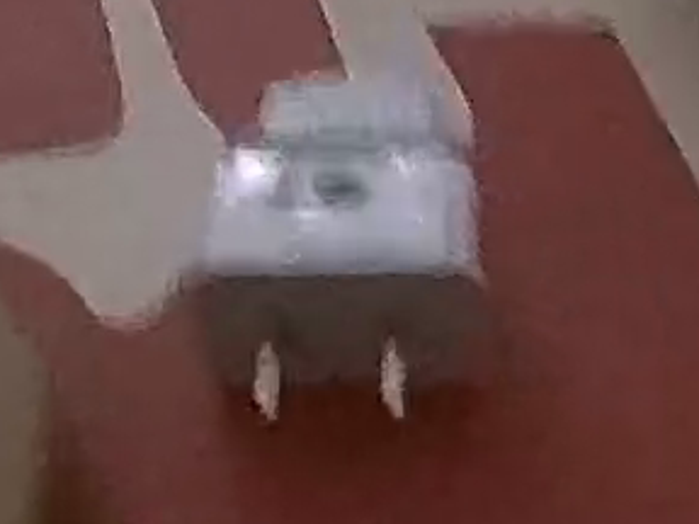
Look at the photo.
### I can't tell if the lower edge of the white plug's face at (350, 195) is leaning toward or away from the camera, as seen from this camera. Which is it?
toward

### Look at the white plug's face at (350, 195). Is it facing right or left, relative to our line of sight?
left

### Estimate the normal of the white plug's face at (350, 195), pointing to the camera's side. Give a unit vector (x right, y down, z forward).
(-0.11, -0.77, -0.62)

